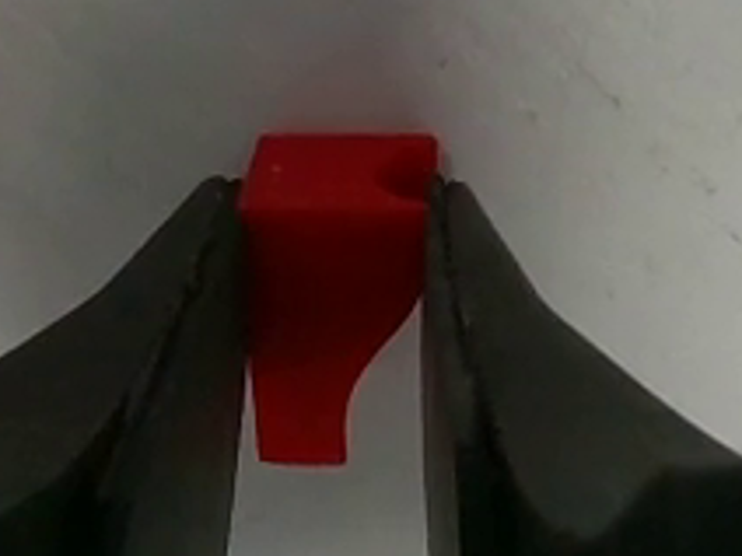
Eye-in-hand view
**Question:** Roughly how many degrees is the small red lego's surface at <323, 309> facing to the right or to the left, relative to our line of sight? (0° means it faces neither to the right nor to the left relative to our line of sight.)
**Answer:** 2° left

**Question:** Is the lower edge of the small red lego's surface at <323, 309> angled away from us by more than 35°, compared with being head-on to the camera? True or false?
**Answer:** true

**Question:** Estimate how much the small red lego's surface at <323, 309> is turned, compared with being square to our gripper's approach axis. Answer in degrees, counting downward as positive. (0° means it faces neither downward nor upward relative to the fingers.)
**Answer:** -17

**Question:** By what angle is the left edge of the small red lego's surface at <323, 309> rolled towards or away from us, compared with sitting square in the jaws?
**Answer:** 1° towards

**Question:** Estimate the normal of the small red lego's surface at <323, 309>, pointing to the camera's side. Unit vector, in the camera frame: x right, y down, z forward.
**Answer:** x=0.00, y=0.68, z=-0.74

